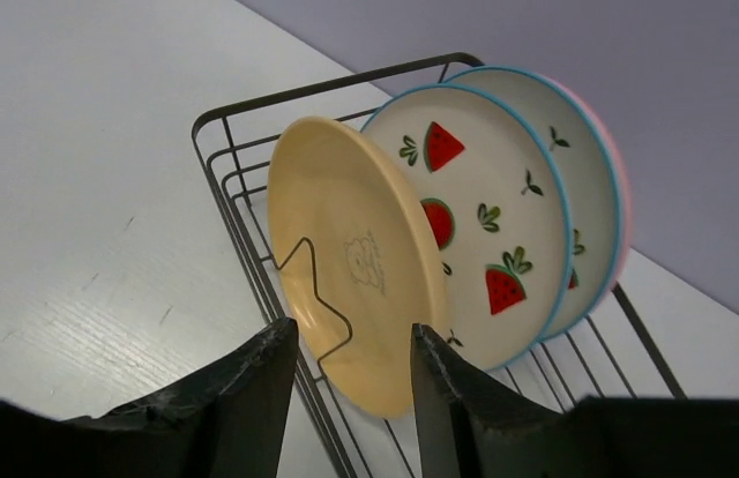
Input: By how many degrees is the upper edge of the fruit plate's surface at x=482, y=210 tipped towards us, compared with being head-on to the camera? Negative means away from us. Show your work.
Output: Normal (right, down, forward): (-0.74, 0.16, -0.65)
Result: 8
